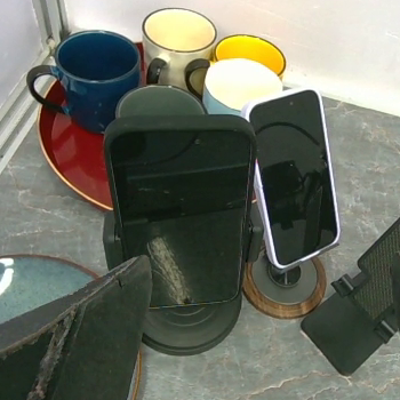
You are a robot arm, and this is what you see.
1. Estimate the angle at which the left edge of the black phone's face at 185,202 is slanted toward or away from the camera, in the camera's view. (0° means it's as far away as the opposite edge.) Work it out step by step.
Normal (right, down, forward): x=0.10, y=0.68, z=-0.73
Result: 6° toward
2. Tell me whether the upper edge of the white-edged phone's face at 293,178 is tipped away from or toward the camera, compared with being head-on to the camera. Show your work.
Normal (right, down, forward): x=0.38, y=0.23, z=-0.90
Result: Toward
